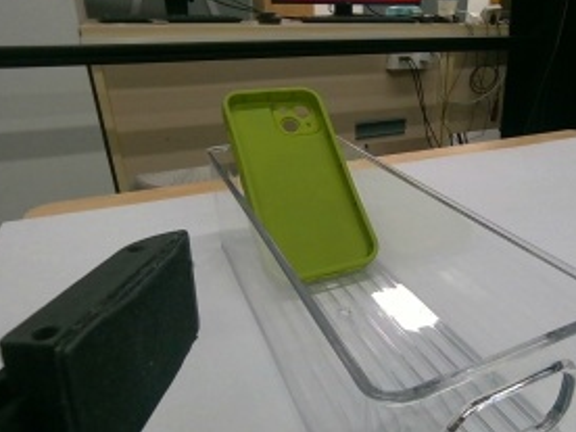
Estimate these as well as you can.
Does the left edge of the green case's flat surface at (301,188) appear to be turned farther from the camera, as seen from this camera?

No

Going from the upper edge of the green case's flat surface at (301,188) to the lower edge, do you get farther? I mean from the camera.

No

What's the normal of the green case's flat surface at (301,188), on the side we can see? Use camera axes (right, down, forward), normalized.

(0.14, -0.48, -0.86)

